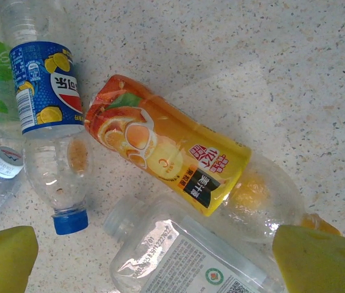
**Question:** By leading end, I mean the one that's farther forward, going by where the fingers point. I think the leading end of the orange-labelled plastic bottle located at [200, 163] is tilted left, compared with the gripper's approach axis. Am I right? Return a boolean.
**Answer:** True

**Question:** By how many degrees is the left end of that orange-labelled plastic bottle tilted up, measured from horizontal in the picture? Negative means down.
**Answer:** 32

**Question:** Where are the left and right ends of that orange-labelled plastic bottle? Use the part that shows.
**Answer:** [95, 96] and [330, 246]

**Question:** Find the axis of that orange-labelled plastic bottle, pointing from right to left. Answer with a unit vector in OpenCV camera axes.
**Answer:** [-0.83, -0.53, 0.14]

